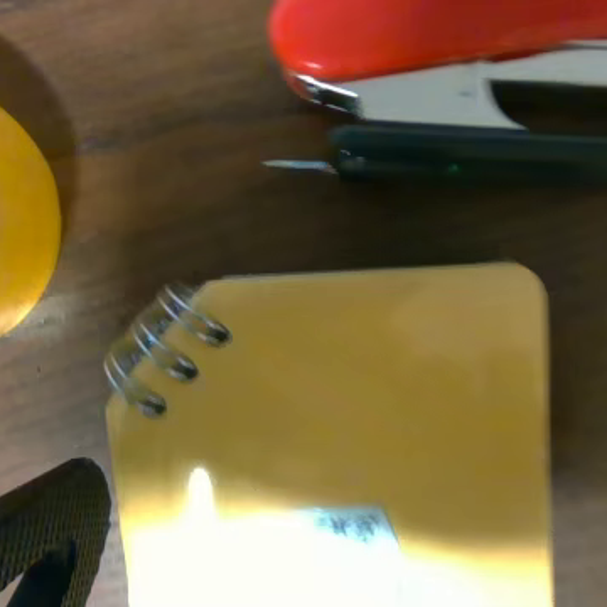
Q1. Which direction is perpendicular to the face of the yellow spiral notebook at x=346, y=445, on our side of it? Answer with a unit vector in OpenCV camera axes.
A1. [-0.10, 0.12, -0.99]

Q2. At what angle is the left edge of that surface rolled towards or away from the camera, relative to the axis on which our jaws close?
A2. towards by 1°

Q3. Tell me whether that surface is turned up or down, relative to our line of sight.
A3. down

